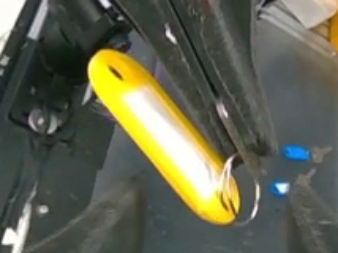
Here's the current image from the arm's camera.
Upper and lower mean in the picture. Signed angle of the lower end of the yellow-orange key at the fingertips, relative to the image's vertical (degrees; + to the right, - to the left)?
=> 39
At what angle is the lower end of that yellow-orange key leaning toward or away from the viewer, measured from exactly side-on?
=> 7° toward
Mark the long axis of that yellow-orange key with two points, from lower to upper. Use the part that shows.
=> [234, 220] and [96, 53]
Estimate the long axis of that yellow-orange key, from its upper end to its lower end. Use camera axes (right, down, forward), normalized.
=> (0.63, 0.77, -0.14)
